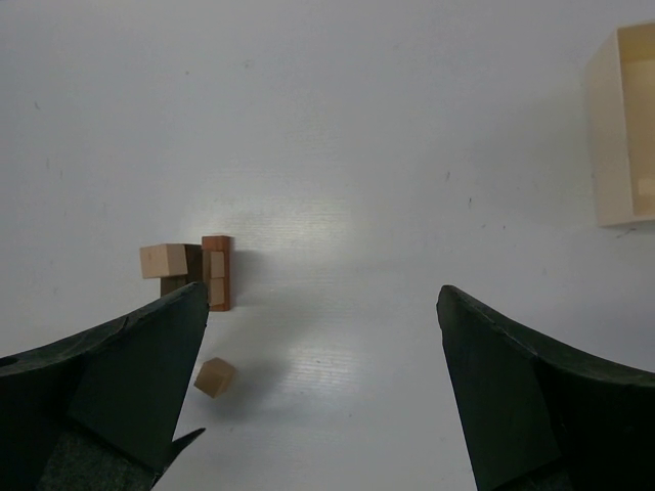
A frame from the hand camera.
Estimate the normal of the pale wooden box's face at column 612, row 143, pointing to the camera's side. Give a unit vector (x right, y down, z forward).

[-0.98, 0.06, 0.21]

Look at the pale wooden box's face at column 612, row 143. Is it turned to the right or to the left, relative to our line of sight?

left

